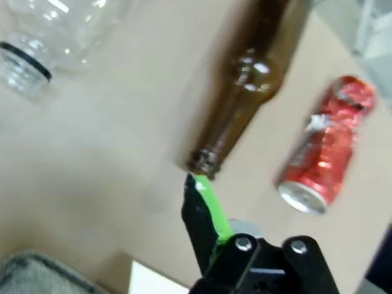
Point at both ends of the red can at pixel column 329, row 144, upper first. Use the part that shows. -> column 356, row 78 and column 297, row 208
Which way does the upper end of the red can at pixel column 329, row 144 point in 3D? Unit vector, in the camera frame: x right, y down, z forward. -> [0.54, -0.80, 0.27]
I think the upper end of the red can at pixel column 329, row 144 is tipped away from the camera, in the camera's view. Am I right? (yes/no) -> yes
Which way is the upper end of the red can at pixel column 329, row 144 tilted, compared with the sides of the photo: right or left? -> right
